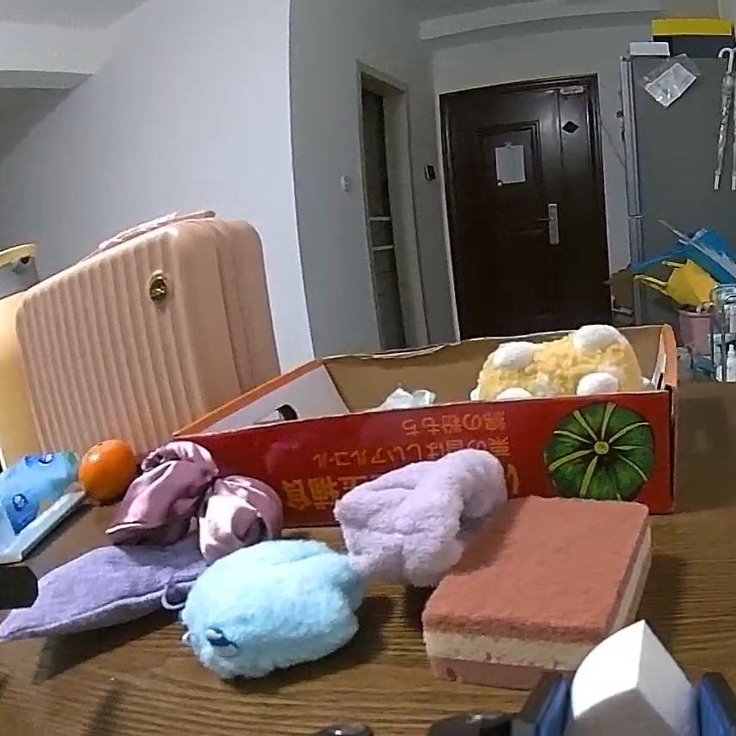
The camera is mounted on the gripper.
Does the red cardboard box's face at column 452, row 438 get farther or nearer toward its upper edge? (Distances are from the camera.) nearer
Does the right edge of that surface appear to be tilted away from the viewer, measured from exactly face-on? no
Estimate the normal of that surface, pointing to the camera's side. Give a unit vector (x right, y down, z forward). x=-0.40, y=0.26, z=-0.88
